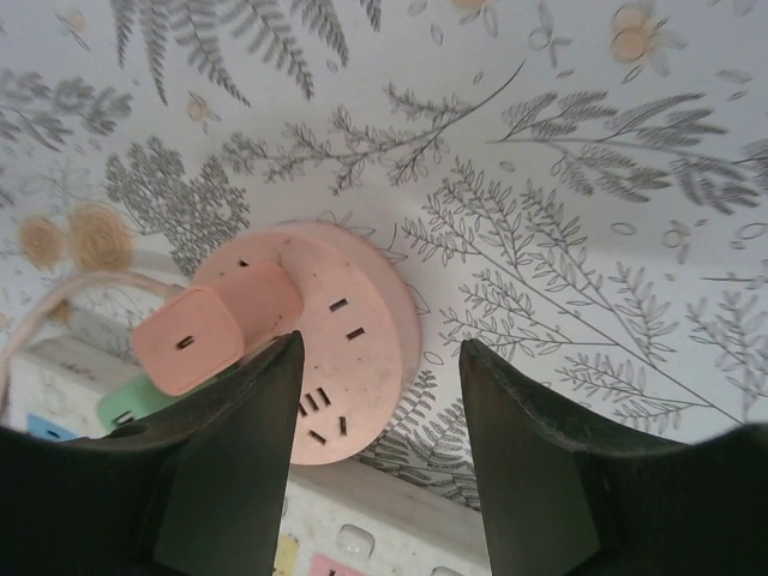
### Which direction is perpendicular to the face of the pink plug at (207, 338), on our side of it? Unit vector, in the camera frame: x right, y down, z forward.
[-0.28, 0.20, -0.94]

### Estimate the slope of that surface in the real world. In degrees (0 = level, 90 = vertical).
2 deg

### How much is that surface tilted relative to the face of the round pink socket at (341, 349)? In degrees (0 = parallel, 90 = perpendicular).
2 deg

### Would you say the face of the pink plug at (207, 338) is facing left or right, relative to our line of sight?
left

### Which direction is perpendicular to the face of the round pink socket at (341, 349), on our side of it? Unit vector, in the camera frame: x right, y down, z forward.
[-0.29, 0.23, -0.93]

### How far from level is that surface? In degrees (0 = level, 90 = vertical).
1 deg

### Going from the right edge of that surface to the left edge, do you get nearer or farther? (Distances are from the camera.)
farther

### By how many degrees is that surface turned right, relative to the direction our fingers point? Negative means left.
-20

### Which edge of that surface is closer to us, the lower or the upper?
the upper edge

